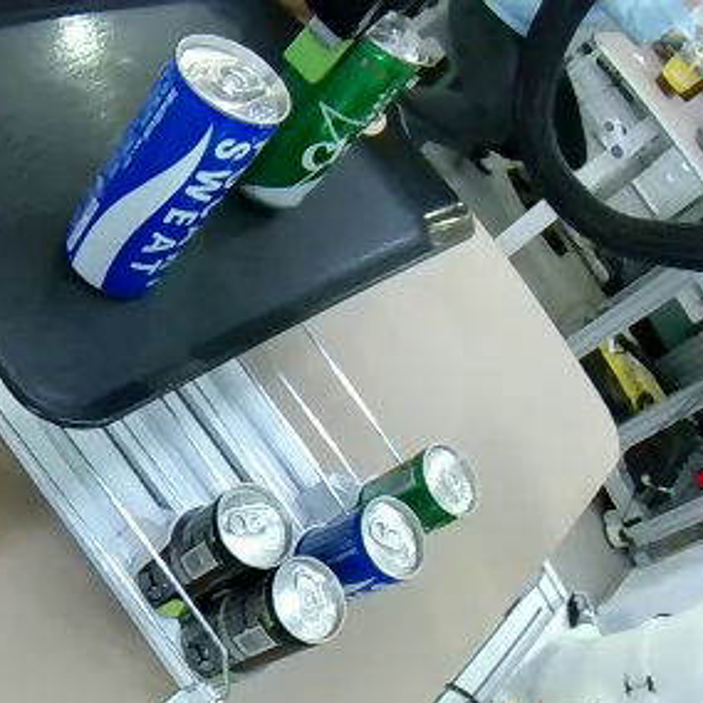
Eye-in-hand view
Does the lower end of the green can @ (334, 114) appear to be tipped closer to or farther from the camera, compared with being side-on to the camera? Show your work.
Ends: lower (255, 204); upper (412, 25)
Axis, upper to lower (right, down, forward): (-0.50, 0.33, 0.80)
Result: Farther from the camera.
